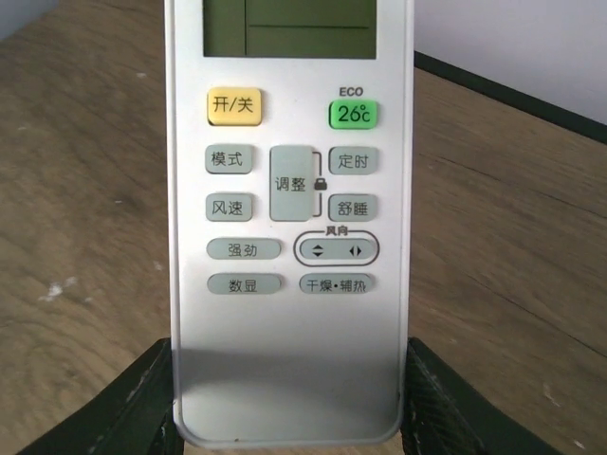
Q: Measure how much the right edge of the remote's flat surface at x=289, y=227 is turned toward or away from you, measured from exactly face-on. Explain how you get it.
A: Normal (right, down, forward): [0.05, 0.07, -1.00]
Result: 1° away
